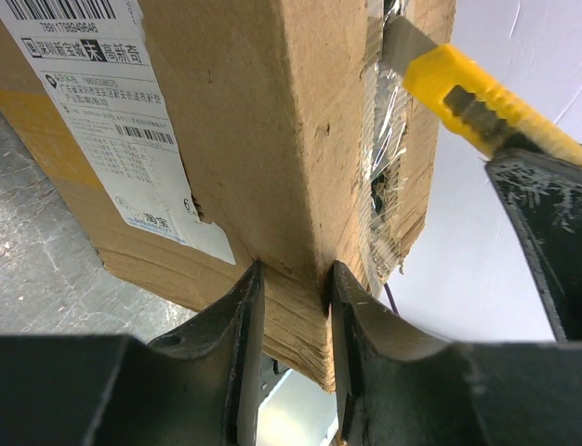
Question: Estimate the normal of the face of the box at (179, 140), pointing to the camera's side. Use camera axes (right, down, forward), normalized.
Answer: (-0.49, 0.61, -0.62)

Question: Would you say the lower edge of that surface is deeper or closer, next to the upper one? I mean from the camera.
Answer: deeper

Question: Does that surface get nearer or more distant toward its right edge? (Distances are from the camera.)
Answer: nearer

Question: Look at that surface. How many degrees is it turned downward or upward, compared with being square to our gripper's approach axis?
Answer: 6 deg upward

